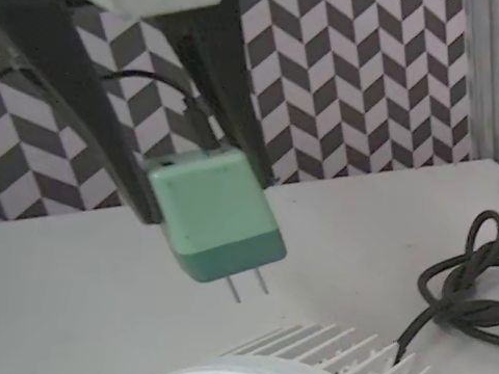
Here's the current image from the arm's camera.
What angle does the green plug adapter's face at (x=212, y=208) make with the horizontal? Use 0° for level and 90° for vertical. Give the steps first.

Normal (right, down, forward): (-0.02, -0.08, -1.00)
Up: (-0.09, -0.93, -0.36)
Result: 65 degrees

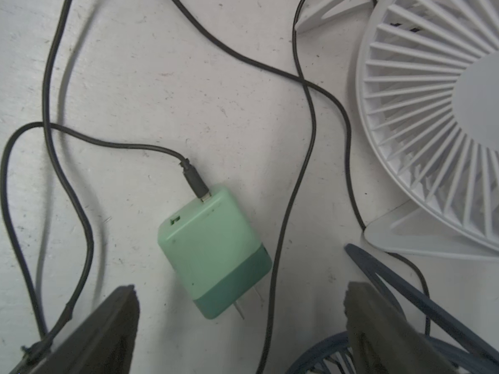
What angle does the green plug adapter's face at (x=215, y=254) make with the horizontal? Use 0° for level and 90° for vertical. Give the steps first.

Normal (right, down, forward): (0.28, 0.13, -0.95)
Up: (0.37, 0.17, -0.91)
Result: 6 degrees

